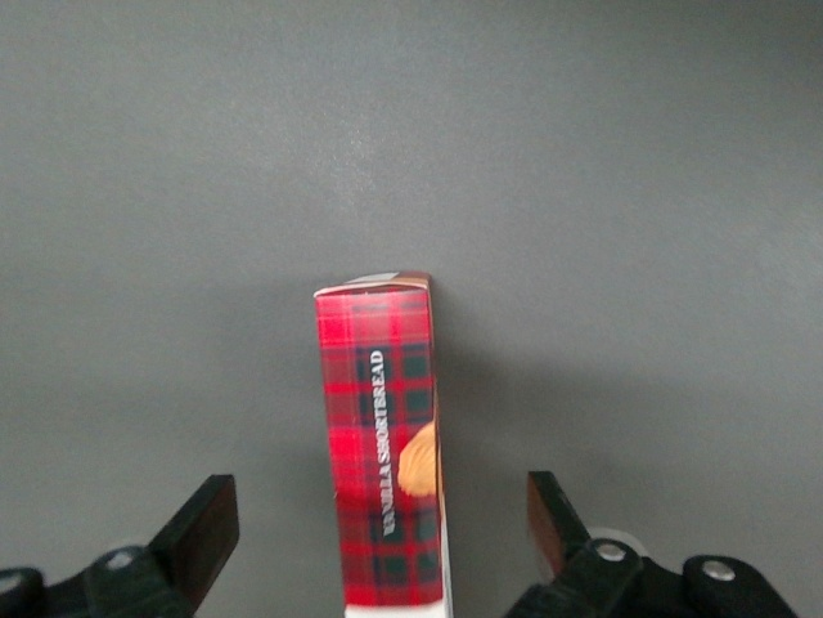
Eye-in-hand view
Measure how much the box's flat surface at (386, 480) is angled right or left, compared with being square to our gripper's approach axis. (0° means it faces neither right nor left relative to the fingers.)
1° right
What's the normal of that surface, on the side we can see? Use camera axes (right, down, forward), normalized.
(0.01, 0.06, -1.00)
